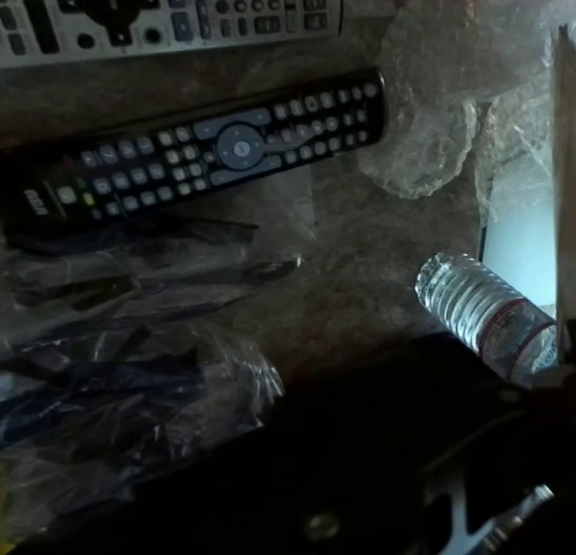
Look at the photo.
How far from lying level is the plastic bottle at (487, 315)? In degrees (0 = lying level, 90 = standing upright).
85°
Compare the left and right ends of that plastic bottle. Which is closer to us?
right
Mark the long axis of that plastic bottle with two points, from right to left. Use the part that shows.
(549, 368) and (425, 262)
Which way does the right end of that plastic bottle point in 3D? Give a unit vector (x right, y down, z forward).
x=0.35, y=0.46, z=-0.82
